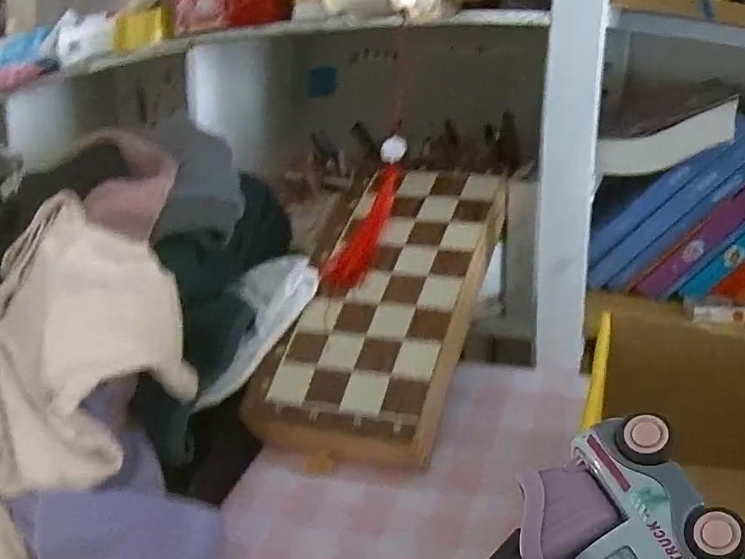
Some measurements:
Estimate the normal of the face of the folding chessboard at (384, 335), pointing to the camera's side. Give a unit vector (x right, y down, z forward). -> [-0.25, -0.66, -0.71]
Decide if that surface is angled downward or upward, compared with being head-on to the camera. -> up
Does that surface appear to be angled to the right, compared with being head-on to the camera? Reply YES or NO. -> NO
